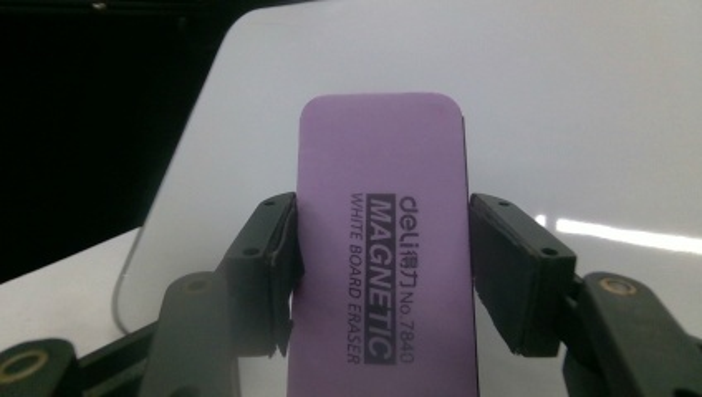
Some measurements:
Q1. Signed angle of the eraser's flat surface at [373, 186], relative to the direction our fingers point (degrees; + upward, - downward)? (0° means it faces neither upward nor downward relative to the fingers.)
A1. 23

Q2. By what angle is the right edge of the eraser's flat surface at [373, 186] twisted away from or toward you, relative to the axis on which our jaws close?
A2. Away by 2 degrees.

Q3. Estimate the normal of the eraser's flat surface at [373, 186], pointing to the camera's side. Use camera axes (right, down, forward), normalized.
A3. x=0.04, y=-0.10, z=-0.99

